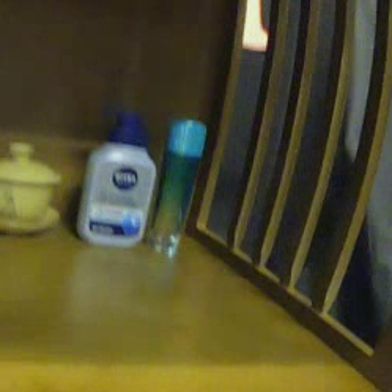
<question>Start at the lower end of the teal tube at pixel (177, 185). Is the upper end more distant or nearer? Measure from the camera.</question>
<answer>Nearer</answer>
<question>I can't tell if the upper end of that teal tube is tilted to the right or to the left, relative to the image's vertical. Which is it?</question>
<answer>Right</answer>
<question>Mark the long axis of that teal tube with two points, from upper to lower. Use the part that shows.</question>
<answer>(191, 119) and (161, 251)</answer>
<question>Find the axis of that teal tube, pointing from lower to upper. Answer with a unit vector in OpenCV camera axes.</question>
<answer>x=0.22, y=-0.94, z=-0.26</answer>
